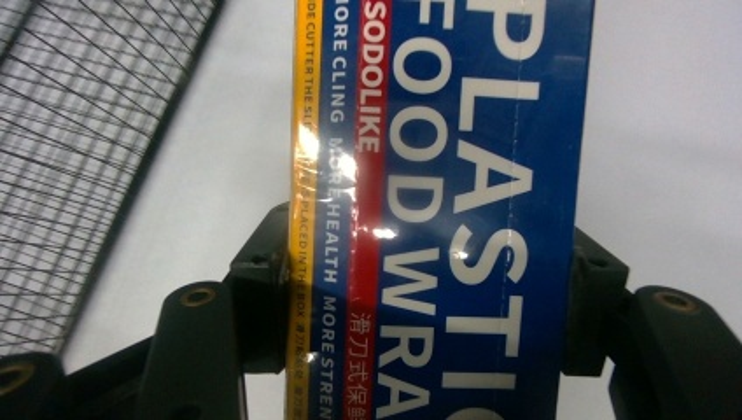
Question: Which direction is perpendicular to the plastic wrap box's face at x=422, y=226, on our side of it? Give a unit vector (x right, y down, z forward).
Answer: [-0.05, 0.05, -1.00]

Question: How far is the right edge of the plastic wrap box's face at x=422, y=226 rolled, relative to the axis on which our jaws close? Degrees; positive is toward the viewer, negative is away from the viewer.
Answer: 3

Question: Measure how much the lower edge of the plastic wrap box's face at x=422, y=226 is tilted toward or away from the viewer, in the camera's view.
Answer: 5° away from the viewer

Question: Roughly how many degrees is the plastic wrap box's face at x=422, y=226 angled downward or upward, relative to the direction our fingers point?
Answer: 14° upward

